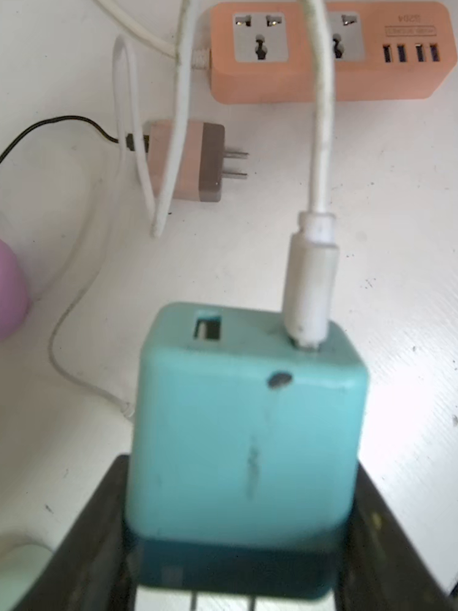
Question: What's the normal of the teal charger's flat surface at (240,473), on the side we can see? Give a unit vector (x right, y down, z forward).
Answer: x=0.01, y=0.25, z=-0.97

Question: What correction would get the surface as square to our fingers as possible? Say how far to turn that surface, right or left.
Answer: Turn it left by 2 degrees

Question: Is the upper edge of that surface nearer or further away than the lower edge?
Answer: Nearer

